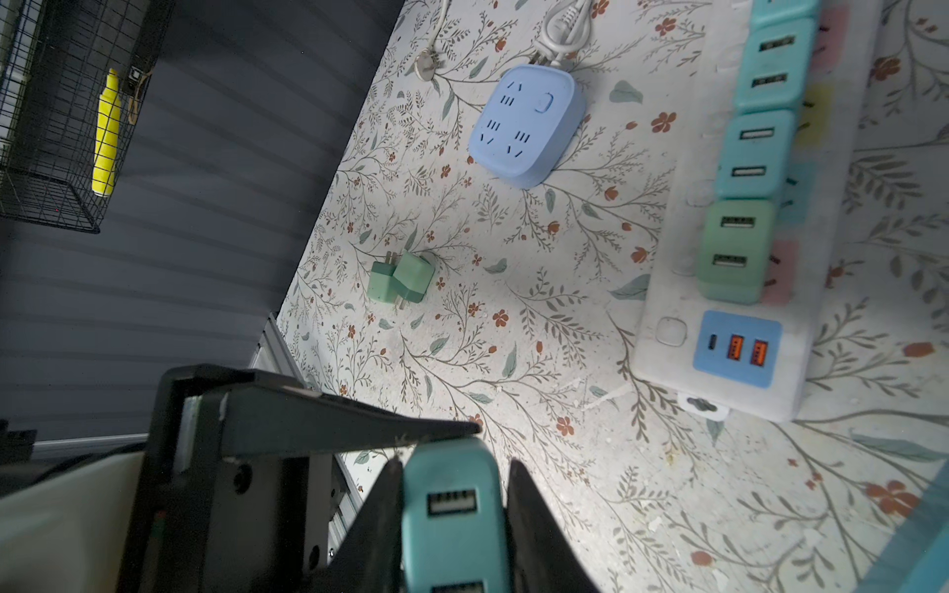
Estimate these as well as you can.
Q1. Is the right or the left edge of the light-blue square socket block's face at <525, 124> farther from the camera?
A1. The left edge.

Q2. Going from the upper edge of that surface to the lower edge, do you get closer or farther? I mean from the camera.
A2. Closer.

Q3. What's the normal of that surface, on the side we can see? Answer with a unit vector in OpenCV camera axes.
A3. x=-0.60, y=-0.18, z=-0.78

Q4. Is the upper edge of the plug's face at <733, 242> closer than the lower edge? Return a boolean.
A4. False

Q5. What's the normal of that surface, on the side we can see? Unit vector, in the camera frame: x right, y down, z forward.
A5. x=-0.62, y=-0.17, z=-0.77

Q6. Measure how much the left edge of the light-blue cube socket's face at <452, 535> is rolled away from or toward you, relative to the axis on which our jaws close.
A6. 4 deg toward me.

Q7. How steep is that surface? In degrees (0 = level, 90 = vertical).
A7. 45 deg.

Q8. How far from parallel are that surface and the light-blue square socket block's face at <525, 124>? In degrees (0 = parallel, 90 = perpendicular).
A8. 44 deg.

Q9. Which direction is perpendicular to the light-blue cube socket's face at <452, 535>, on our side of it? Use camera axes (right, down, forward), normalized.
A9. x=0.13, y=-0.31, z=-0.94

